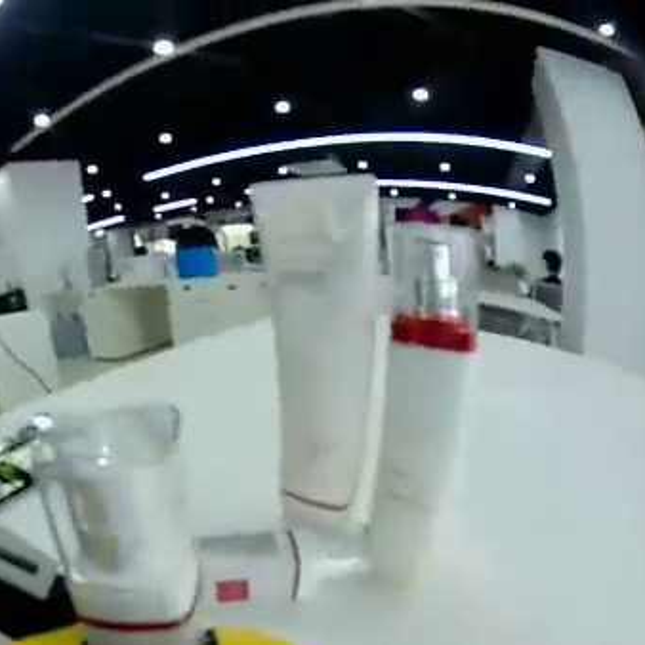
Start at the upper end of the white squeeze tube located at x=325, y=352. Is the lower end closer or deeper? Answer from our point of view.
Deeper
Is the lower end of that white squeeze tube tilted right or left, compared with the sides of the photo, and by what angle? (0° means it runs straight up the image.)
0°
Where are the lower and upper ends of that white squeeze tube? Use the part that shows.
x=313, y=530 and x=313, y=175
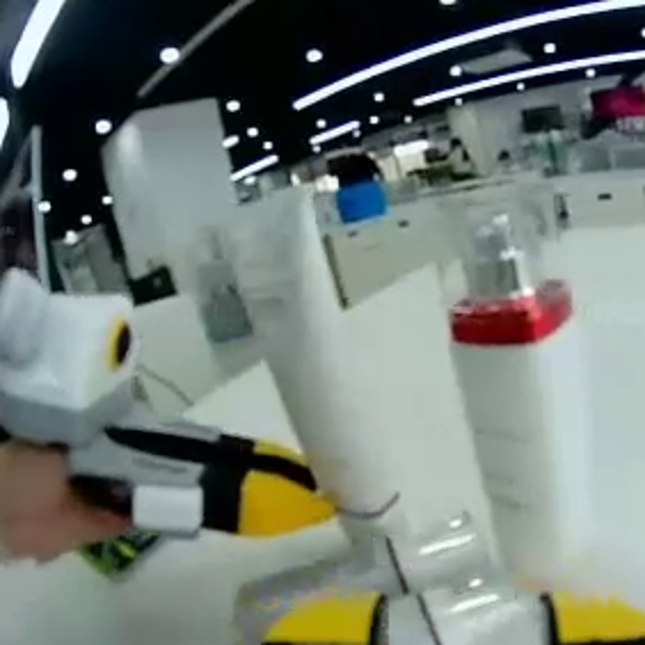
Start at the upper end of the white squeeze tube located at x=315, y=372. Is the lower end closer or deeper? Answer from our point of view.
Deeper
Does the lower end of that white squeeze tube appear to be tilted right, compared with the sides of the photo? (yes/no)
Yes
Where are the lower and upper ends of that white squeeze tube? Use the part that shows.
x=382, y=543 and x=260, y=197
